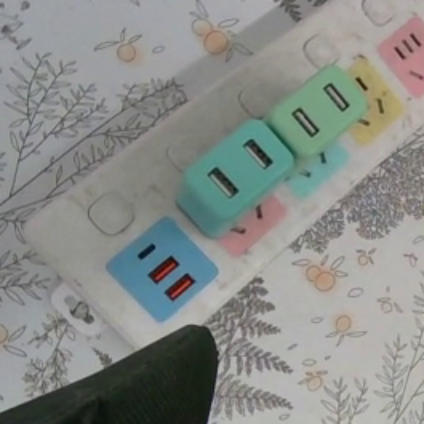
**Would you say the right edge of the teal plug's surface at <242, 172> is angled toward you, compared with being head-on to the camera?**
Nope

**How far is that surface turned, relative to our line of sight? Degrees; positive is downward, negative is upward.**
-15

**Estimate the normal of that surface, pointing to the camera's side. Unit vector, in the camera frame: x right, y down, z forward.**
[0.10, -0.20, -0.98]

